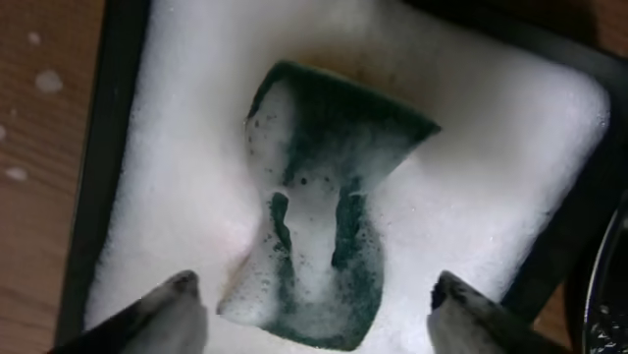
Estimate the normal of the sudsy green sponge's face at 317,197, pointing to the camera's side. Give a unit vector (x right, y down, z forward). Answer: (-0.08, 0.28, -0.96)
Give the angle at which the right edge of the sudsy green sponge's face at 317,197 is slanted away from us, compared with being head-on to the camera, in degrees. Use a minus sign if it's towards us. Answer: -4
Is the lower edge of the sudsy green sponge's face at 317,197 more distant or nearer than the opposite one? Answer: more distant
